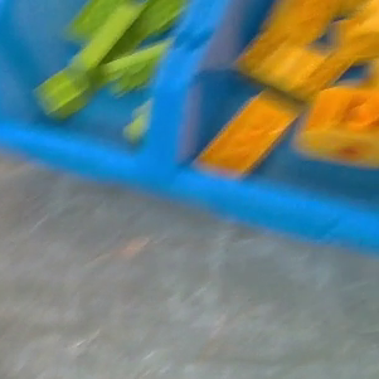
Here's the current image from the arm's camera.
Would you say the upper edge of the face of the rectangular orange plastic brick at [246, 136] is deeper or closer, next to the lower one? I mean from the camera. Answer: Deeper.
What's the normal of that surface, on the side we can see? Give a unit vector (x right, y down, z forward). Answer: (-0.06, -0.35, -0.93)
